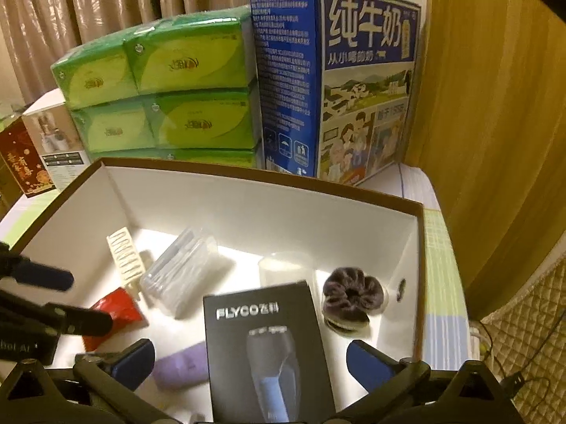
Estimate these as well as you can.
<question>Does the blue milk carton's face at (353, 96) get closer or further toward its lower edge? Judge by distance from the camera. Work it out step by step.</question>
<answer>Normal (right, down, forward): (0.66, 0.50, -0.56)
Result: further</answer>
